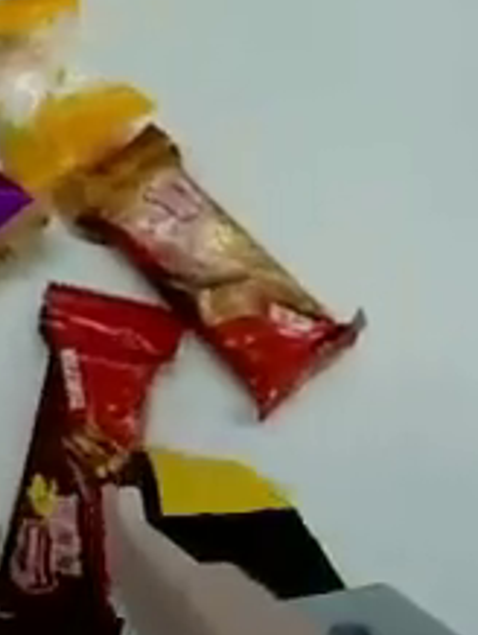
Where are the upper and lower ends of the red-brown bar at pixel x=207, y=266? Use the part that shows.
x=97, y=152 and x=314, y=382
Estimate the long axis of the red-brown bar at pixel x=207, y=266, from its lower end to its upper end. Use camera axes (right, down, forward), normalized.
[-0.68, -0.72, 0.14]
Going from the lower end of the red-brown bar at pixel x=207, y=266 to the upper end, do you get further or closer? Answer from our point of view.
further
